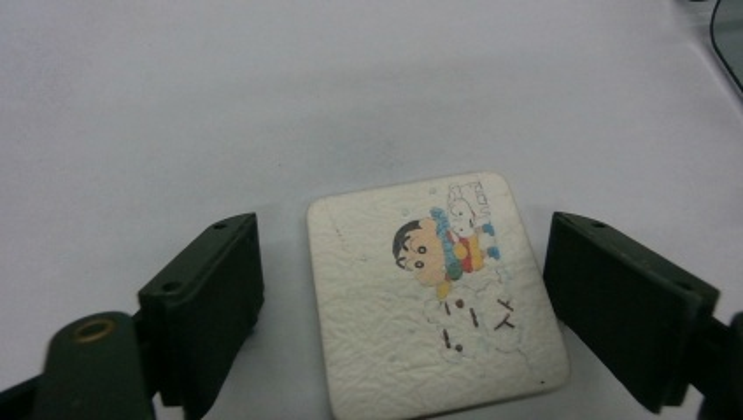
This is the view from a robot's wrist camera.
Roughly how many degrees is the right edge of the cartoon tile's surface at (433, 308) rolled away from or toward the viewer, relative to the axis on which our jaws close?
2 degrees away
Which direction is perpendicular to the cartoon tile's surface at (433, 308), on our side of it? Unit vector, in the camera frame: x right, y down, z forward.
[0.03, -0.34, -0.94]
